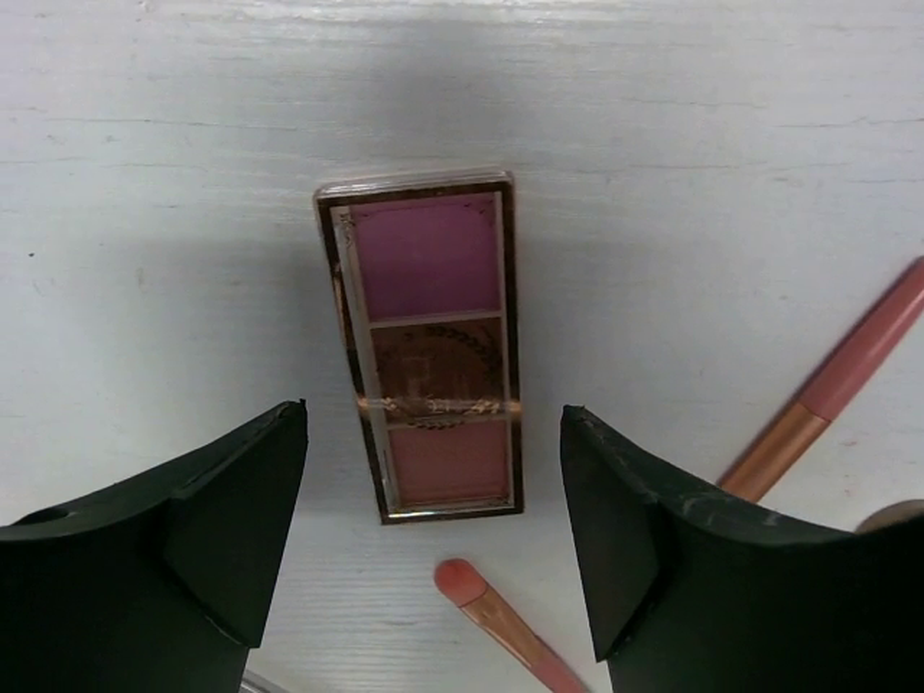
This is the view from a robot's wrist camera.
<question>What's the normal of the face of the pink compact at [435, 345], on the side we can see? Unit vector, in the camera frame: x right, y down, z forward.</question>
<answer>x=0.01, y=0.49, z=-0.87</answer>
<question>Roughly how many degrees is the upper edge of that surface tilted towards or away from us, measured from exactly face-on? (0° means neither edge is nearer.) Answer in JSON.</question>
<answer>{"direction": "towards", "degrees": 29}</answer>
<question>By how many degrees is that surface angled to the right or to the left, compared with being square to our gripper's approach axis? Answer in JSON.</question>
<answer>{"direction": "none", "degrees": 0}</answer>
